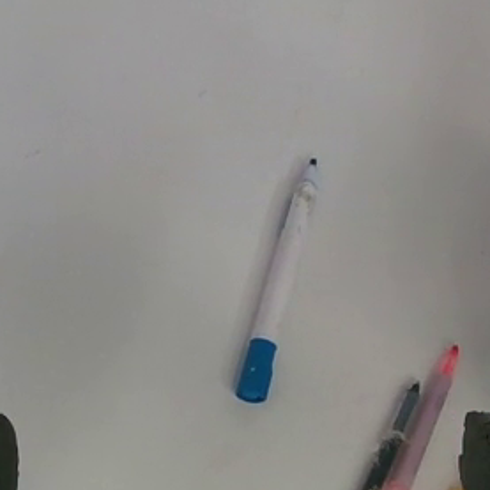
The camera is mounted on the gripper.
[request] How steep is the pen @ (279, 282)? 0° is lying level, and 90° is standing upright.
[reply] 1 degree
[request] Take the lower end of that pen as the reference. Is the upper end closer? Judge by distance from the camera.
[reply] no
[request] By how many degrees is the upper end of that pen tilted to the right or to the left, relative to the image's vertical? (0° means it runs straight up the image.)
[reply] right by 15 degrees
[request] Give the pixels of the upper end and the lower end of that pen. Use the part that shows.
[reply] (313, 159) and (246, 401)
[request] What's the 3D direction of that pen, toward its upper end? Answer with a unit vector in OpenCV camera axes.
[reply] [0.25, -0.79, 0.56]
